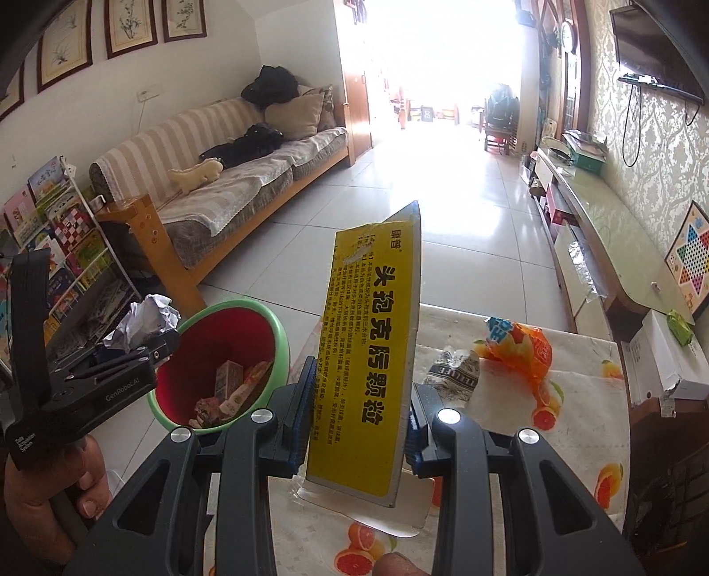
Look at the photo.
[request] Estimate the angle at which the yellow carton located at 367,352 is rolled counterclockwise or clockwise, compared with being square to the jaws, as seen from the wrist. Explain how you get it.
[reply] Ends: upper 380,198; lower 350,503
Axis, lower to upper (right, down, forward): x=0.10, y=-0.94, z=0.32
Fingers: x=0.00, y=-0.22, z=0.98
Result: 7° CW.
